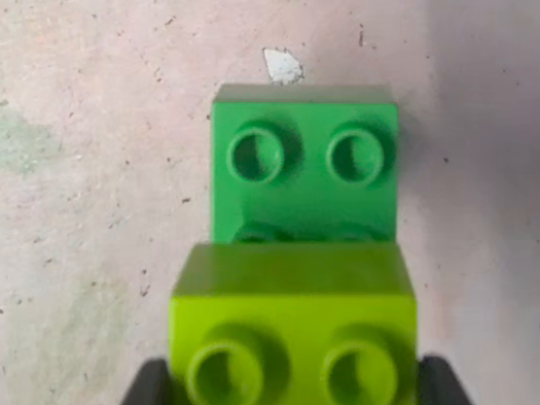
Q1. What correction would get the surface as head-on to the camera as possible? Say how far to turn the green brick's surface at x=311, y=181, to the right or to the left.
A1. turn it 1° right

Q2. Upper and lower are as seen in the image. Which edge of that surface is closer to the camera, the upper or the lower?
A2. upper

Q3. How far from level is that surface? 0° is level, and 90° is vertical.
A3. 7°

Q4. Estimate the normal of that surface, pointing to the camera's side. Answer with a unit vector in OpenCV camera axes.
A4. [-0.08, 0.21, -0.98]

